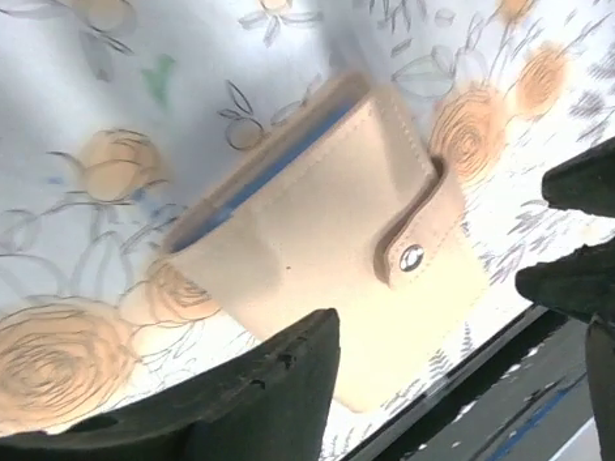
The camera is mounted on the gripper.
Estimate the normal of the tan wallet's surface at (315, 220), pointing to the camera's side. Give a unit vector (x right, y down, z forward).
x=0.40, y=0.32, z=-0.86
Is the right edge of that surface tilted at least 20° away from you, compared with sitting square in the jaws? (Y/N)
Y
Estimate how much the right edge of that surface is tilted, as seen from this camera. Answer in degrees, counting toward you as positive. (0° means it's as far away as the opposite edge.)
-26
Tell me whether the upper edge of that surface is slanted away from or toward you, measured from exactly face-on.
Toward me.
